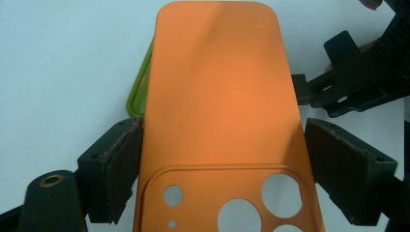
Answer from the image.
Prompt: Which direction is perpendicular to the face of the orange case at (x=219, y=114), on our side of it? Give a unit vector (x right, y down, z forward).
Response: x=0.01, y=-0.42, z=-0.91

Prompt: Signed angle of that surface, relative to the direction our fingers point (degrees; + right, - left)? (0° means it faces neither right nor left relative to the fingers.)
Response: 1

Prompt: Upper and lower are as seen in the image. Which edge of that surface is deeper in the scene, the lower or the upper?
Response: The upper edge.

